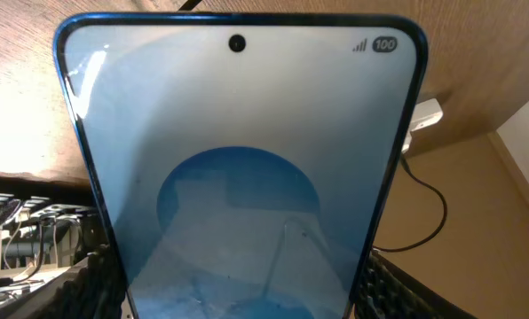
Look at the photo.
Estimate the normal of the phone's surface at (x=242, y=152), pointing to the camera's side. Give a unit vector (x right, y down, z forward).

x=0.00, y=0.48, z=-0.88

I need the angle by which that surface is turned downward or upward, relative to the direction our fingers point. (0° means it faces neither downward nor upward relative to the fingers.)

downward by 3°

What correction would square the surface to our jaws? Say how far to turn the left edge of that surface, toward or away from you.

turn it toward me by 3°

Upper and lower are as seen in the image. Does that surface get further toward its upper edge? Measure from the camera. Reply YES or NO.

NO

